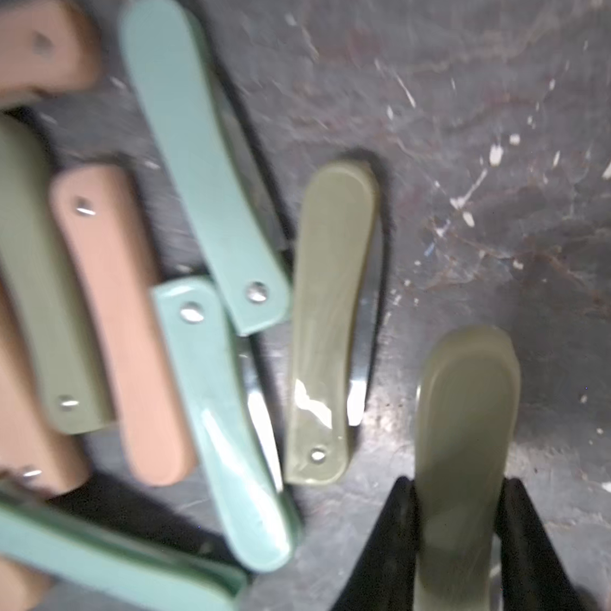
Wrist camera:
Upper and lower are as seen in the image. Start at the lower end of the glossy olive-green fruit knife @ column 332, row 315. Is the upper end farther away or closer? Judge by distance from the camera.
closer
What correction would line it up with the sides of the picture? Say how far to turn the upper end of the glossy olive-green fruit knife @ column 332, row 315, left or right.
turn it left by 6°
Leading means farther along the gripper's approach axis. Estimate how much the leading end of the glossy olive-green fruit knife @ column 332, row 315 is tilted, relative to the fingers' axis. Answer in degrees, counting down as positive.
-71
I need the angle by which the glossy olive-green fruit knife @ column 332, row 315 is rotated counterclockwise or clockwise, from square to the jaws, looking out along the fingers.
clockwise by 9°
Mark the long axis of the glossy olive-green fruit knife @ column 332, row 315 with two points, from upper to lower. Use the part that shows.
column 347, row 159 and column 315, row 484
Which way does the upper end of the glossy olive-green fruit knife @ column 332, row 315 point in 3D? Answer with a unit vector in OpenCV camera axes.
(0.07, -0.97, -0.22)
